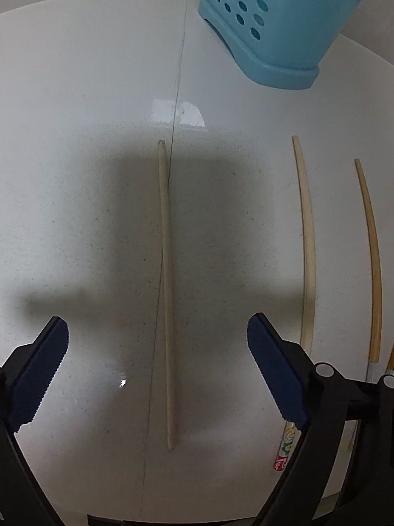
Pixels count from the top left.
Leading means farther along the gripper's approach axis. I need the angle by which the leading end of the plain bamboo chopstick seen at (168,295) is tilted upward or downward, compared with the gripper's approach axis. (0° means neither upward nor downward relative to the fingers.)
64 degrees up
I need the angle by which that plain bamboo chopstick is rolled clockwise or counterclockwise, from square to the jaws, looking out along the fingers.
2 degrees CCW
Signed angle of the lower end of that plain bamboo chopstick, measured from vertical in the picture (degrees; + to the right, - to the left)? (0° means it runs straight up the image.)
2
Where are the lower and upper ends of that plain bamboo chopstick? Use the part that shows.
(171,449) and (162,140)
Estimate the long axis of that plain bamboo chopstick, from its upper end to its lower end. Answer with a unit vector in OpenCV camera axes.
[0.05, 0.99, -0.14]
